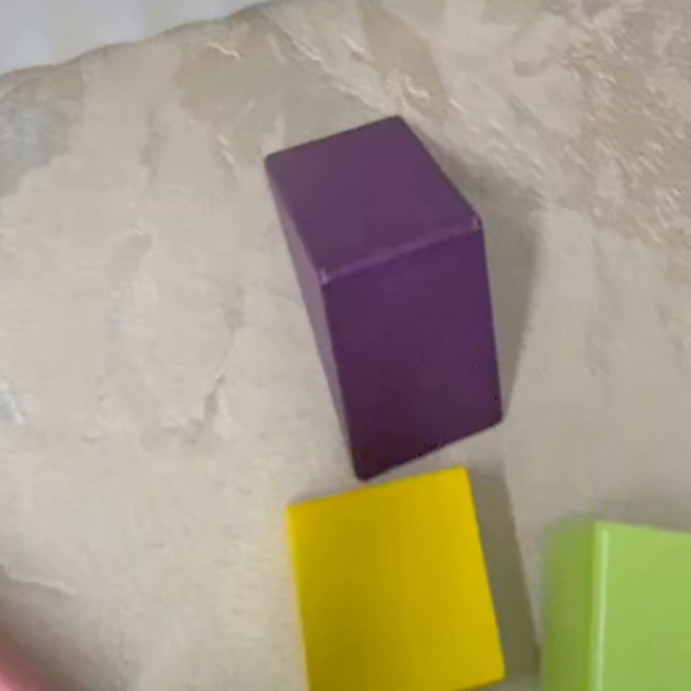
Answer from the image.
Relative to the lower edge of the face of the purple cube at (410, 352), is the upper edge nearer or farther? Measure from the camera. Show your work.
Normal (right, down, forward): [0.29, 0.53, -0.80]
Result: nearer
